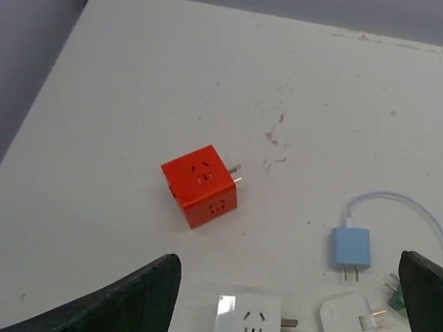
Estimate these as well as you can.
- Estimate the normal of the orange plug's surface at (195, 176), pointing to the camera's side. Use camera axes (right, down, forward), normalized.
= x=-0.06, y=-0.49, z=-0.87
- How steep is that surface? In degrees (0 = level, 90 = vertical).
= 1 degree
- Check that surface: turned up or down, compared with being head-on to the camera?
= up
